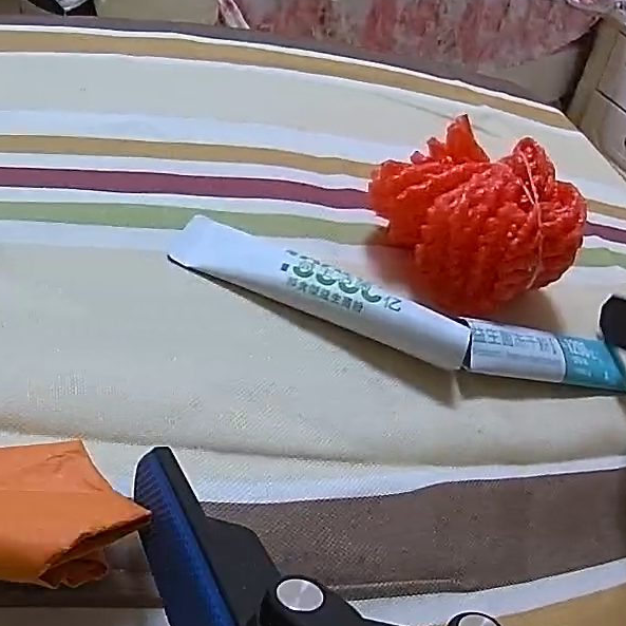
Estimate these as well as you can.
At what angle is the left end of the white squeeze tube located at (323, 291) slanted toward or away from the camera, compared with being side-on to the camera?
9 degrees away from the camera
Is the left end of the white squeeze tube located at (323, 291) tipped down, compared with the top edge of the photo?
No
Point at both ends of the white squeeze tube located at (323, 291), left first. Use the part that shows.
(174, 234) and (468, 353)
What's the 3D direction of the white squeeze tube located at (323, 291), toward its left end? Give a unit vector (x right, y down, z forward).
[-0.92, -0.37, 0.14]
